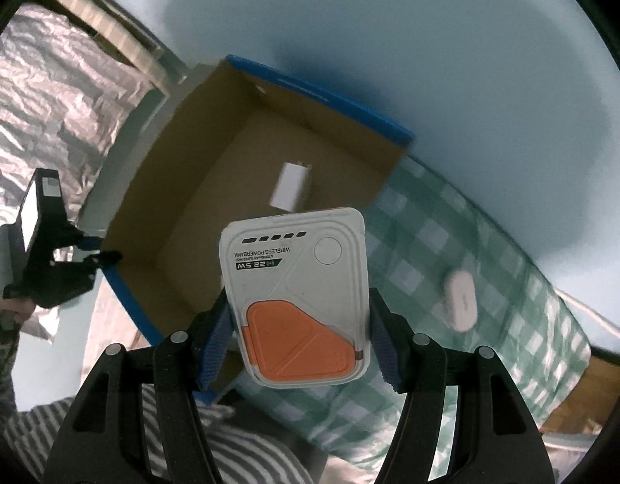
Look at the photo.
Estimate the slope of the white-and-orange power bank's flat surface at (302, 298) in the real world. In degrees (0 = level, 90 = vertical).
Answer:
13°
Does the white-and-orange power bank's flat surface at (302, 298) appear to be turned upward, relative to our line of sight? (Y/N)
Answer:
N
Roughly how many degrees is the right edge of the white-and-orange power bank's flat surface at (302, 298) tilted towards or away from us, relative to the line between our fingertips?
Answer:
towards us by 2°
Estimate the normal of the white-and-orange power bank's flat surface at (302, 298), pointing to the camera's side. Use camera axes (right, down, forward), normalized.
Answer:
[0.00, 0.08, -1.00]
